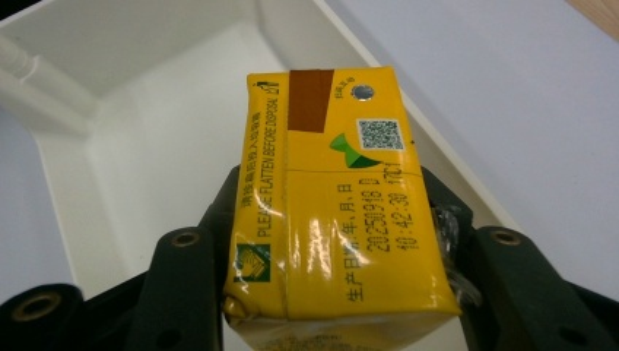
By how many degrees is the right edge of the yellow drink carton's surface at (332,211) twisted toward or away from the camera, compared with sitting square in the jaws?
Toward the camera by 3°
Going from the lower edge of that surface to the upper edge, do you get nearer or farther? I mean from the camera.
Farther
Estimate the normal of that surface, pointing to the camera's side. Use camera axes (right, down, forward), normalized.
x=-0.04, y=-0.47, z=-0.88
